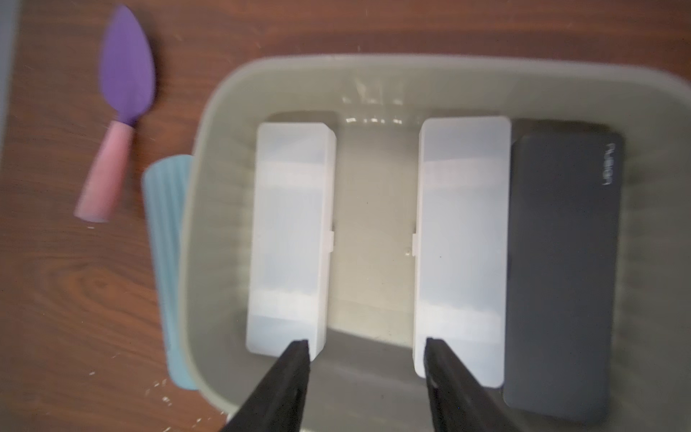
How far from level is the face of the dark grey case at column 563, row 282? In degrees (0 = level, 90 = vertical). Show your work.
Normal (right, down, forward): [-0.30, -0.04, -0.95]
Up: [-0.26, -0.04, -0.96]
Result: 2°
